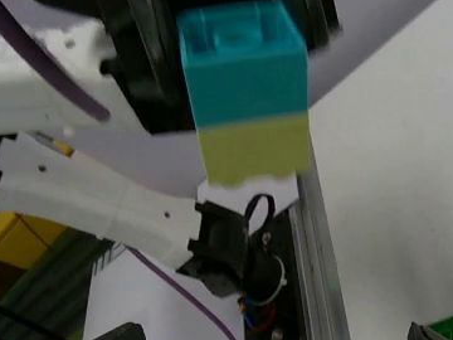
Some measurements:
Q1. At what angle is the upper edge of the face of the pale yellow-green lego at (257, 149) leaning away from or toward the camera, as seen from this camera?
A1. 31 deg toward.

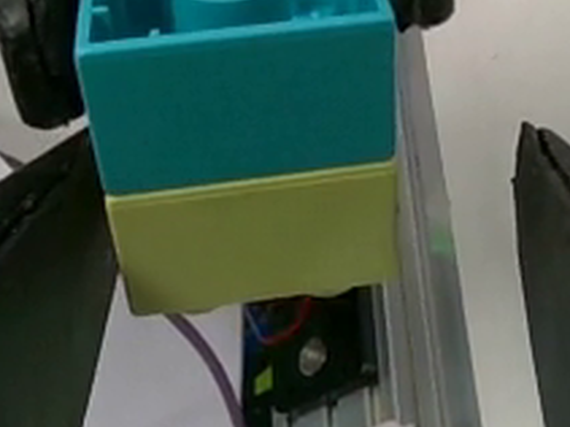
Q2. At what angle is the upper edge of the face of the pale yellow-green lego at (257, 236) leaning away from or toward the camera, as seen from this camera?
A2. 46 deg toward.

